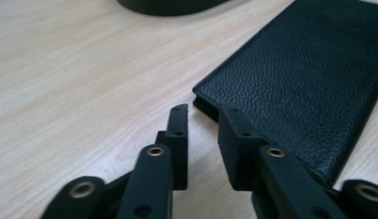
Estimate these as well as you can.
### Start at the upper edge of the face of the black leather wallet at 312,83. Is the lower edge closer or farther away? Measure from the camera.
Closer

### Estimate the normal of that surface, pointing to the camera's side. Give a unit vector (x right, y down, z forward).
(-0.02, -0.55, -0.84)

